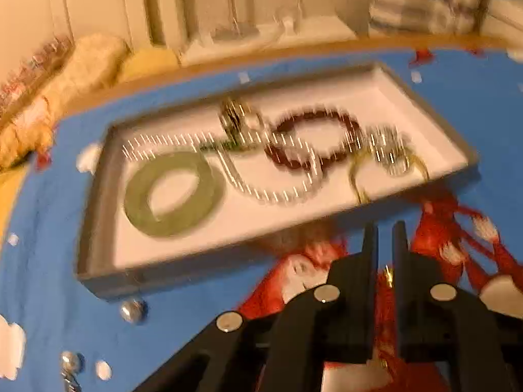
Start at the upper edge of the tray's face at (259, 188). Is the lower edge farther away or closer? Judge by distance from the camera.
Closer.
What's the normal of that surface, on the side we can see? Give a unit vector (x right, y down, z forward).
x=-0.18, y=-0.65, z=-0.74
